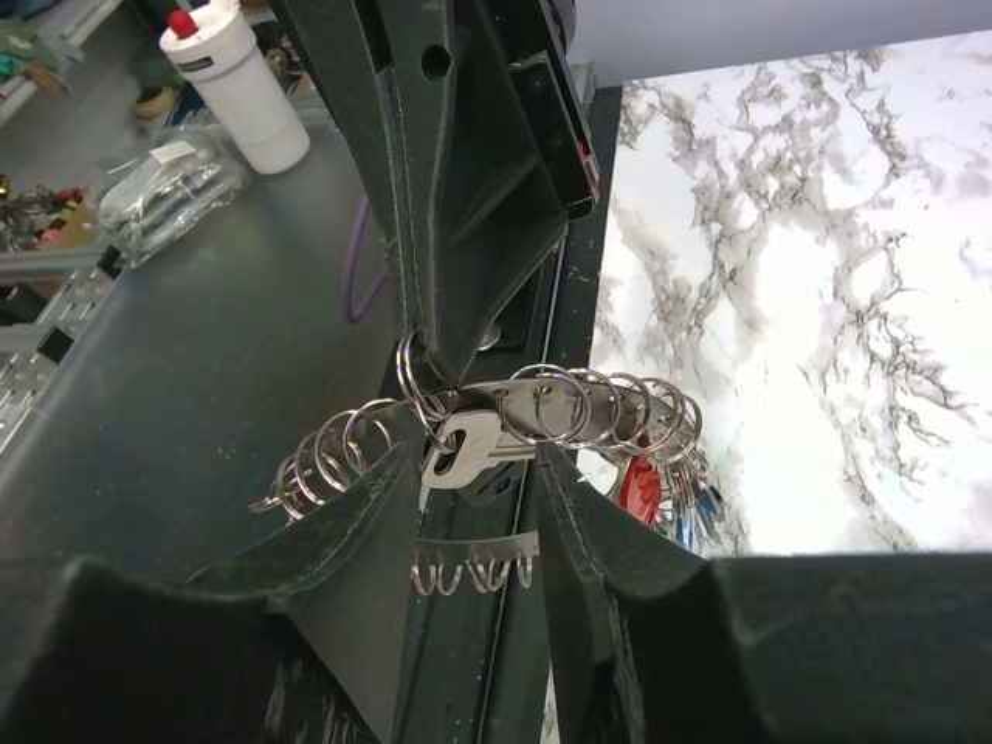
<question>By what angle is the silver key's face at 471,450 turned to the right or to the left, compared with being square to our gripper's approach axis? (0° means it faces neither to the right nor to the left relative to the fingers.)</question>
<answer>right by 13 degrees</answer>
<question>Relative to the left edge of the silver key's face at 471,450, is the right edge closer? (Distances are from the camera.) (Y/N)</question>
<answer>N</answer>
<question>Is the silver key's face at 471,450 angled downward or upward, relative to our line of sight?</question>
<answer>down</answer>
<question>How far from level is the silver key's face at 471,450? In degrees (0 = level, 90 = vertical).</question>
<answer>69 degrees</answer>
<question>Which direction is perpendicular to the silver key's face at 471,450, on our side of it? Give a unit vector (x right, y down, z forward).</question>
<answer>x=0.21, y=0.47, z=-0.86</answer>
